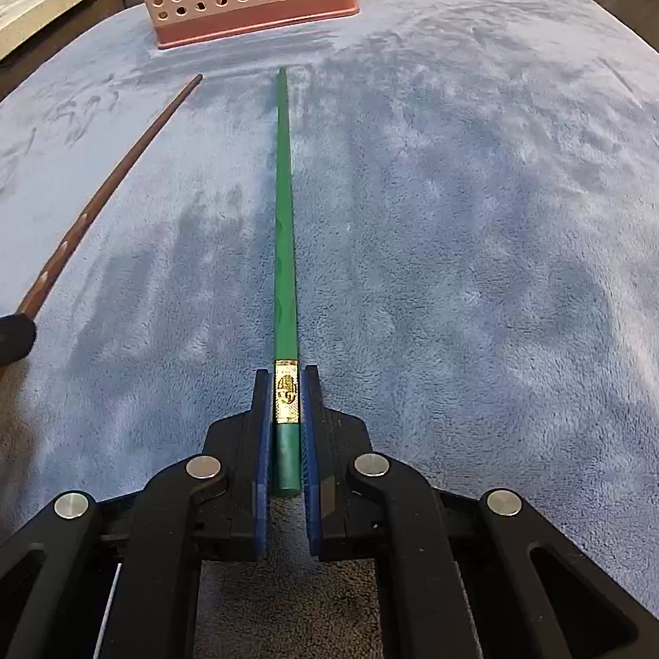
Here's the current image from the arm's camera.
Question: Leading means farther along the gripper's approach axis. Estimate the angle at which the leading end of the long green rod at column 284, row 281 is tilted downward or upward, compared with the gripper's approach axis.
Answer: Upward by 36 degrees

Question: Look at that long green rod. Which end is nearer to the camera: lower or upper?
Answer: The lower end

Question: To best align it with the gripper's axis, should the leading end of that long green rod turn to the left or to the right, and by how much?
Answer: Turn it to the right by 1 degree

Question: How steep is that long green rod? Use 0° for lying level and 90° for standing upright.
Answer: 1 degree

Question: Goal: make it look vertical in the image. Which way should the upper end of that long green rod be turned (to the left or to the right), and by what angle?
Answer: Turn it to the right by 1 degree

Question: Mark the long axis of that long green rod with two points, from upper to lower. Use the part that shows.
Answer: column 282, row 68 and column 288, row 494

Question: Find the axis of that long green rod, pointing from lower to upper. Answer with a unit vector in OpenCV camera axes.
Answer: x=-0.07, y=-0.84, z=0.53

